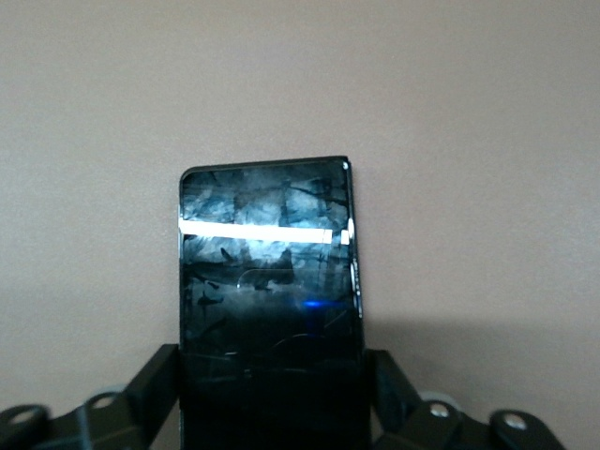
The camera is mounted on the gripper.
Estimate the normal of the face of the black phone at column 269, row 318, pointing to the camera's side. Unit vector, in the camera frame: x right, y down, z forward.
[-0.09, -0.14, -0.99]
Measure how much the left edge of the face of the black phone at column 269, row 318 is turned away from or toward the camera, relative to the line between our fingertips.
5 degrees away from the camera
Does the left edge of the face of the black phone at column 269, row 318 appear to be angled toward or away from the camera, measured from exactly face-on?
away from the camera
